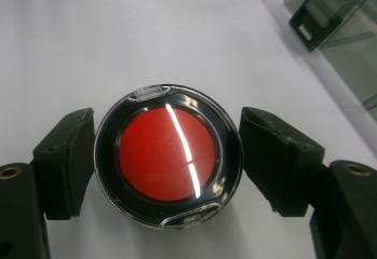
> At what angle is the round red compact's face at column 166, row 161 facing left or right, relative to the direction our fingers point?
left by 2 degrees
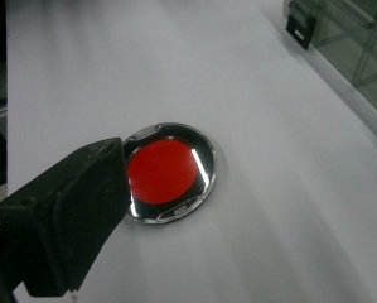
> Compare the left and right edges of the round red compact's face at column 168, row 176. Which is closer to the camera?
right
